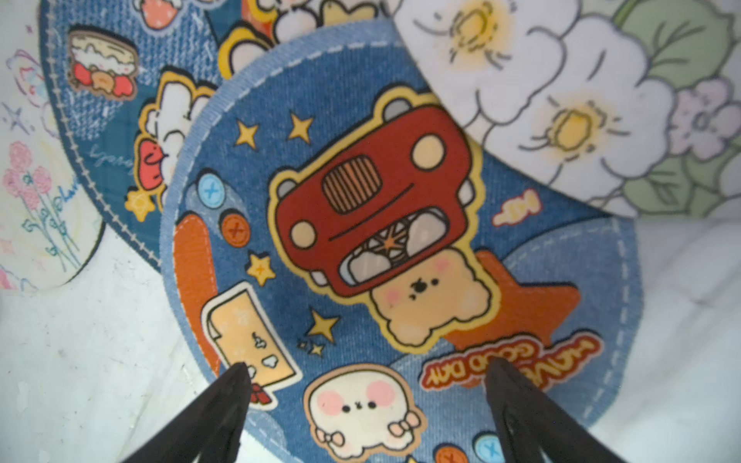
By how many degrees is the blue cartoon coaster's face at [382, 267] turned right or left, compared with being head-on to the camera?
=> 9 degrees left.
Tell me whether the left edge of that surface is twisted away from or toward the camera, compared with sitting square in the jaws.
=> Away from the camera.
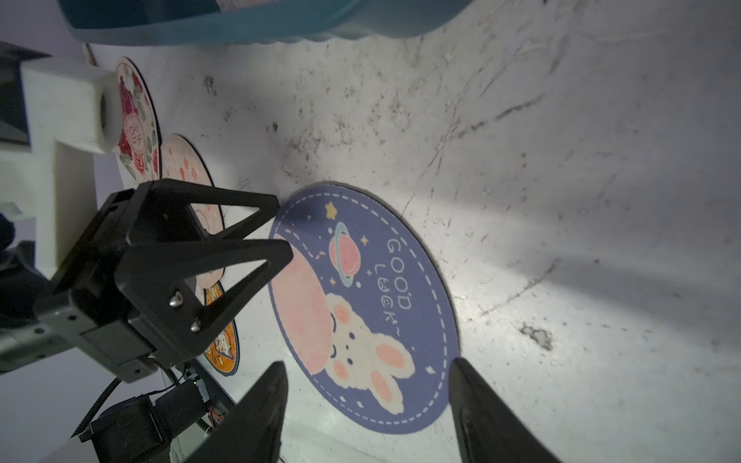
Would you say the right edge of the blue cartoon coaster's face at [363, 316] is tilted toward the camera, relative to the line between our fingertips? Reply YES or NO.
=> YES
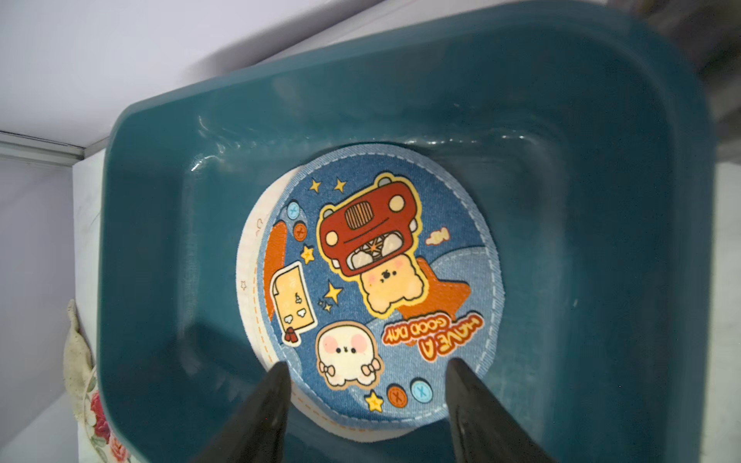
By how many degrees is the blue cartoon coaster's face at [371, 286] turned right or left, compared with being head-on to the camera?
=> 23 degrees left.
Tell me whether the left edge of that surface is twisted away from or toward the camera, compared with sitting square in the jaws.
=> Away from the camera.
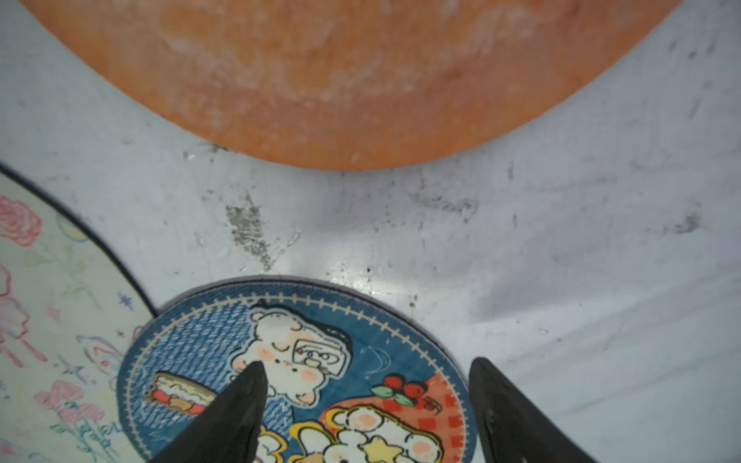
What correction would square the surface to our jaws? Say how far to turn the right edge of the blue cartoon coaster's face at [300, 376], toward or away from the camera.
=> Turn it 2 degrees away from the camera.
